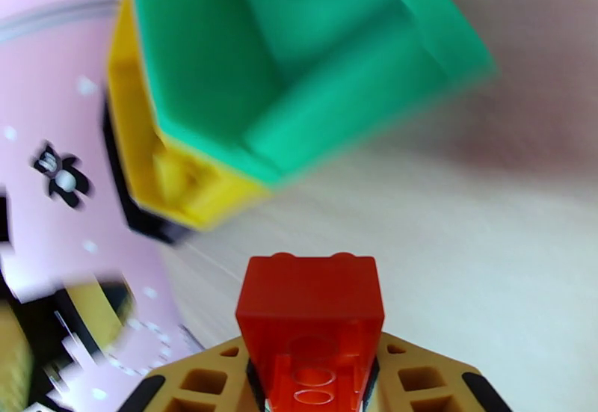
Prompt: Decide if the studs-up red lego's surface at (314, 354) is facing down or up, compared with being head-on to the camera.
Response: Down.

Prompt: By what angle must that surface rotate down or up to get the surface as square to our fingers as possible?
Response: Turn it down by 7 deg.

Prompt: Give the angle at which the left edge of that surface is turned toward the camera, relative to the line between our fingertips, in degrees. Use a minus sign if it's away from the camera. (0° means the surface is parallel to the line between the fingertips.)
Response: -3

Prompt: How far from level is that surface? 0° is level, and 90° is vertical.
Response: 42 deg.

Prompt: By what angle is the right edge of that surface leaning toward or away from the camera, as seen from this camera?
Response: Toward by 4 deg.

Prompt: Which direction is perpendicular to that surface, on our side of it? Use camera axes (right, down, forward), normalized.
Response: x=-0.09, y=0.39, z=-0.92

